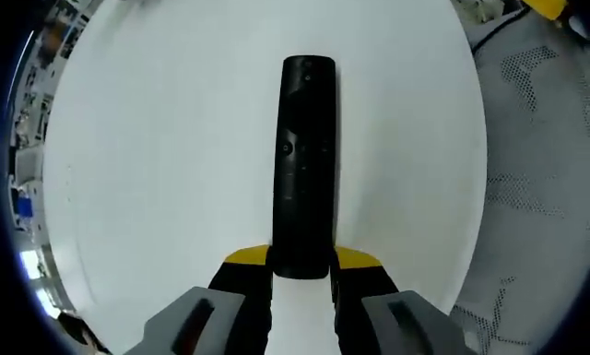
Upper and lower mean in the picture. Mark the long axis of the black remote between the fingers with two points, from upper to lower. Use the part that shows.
(309, 55) and (299, 279)

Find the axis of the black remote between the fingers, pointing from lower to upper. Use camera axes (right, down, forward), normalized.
[0.05, -1.00, -0.01]

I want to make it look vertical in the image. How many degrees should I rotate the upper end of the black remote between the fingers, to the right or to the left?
turn it 3 degrees left

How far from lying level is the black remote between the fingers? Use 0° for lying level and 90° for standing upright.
1 degree

